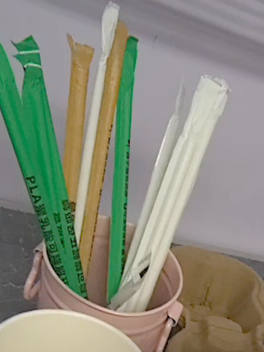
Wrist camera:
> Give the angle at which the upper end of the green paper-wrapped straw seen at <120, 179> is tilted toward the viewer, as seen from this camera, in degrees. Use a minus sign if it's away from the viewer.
-3
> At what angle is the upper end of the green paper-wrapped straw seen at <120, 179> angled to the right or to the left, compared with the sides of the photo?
To the right by 3°
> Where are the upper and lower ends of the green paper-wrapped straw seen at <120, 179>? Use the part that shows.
<128, 36> and <114, 301>
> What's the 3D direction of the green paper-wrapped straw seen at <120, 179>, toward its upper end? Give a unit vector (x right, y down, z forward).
x=0.10, y=-0.99, z=0.05
